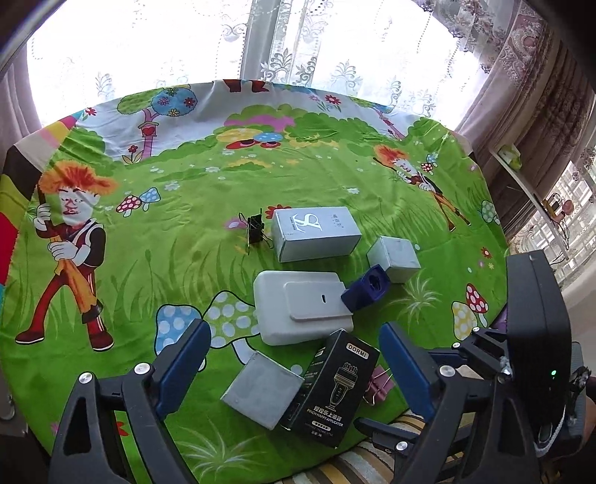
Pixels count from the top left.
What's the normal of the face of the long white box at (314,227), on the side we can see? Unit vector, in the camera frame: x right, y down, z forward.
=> x=0.21, y=-0.60, z=-0.77
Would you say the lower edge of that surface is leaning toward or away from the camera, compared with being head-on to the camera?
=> Toward the camera.
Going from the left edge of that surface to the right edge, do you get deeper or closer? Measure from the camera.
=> Deeper.
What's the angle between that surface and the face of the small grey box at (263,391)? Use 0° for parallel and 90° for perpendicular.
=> 5°.
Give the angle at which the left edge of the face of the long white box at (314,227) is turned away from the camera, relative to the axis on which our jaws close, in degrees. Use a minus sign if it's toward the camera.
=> -11
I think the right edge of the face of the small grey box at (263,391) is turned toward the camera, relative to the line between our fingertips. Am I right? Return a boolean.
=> False
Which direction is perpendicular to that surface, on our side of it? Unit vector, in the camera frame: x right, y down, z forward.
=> x=0.22, y=-0.53, z=-0.82
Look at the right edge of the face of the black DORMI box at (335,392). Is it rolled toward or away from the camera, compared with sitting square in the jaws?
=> Away from the camera.
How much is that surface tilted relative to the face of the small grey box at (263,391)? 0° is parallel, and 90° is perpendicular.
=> 4°.
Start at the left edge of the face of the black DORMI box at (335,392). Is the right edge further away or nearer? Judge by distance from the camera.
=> Further away.
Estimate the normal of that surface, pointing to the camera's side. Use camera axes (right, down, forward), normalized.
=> x=0.26, y=-0.57, z=-0.78
